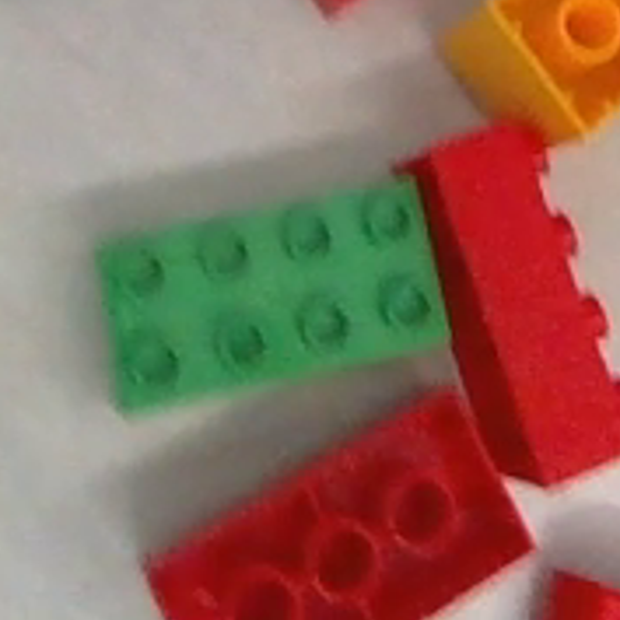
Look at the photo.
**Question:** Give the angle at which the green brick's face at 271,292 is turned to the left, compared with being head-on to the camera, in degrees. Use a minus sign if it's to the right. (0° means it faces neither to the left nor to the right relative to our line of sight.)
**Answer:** -8

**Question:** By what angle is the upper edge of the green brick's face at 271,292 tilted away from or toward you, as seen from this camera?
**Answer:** 2° away

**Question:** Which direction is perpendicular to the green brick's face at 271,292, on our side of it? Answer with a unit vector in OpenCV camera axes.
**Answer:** x=0.17, y=-0.02, z=-0.98

